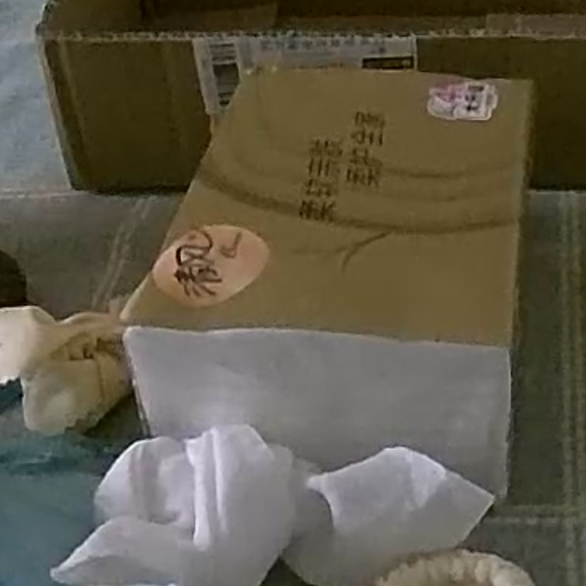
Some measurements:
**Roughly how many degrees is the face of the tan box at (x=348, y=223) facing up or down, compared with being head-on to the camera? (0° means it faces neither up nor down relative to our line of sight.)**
54 degrees up

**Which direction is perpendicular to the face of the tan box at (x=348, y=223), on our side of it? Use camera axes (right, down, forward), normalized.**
x=-0.08, y=-0.77, z=-0.63

